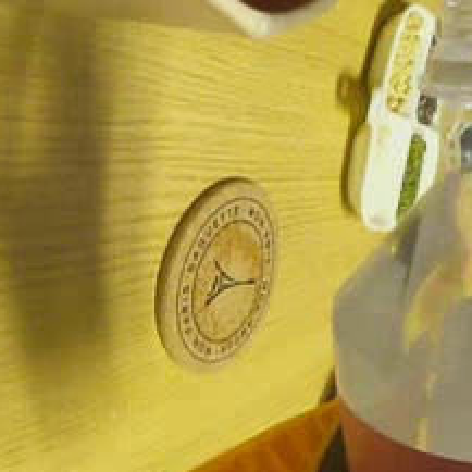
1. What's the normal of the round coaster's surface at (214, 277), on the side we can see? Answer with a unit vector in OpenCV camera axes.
[0.82, 0.15, -0.56]
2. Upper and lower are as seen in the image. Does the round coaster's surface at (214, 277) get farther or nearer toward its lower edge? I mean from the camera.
Farther
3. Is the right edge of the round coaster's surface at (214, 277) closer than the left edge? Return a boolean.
False
